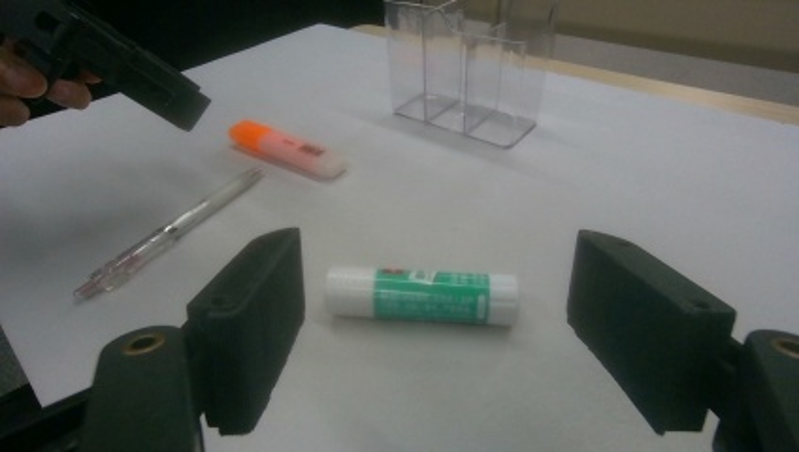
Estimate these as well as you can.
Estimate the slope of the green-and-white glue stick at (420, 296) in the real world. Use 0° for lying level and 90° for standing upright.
0°
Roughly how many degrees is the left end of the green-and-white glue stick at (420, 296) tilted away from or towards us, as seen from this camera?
3° away
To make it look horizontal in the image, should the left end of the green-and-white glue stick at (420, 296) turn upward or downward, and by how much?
turn it 3° down
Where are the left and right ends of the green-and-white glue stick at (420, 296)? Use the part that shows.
(324, 291) and (518, 301)
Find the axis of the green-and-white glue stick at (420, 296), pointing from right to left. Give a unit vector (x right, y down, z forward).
[-0.99, -0.03, 0.11]
